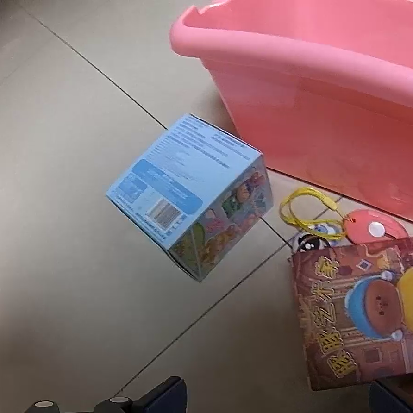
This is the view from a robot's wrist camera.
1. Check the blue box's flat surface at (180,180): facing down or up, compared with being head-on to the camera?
up
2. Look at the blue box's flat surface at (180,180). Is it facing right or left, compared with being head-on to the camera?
left
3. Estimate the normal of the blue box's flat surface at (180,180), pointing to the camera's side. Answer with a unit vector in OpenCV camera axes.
[-0.29, -0.49, -0.82]
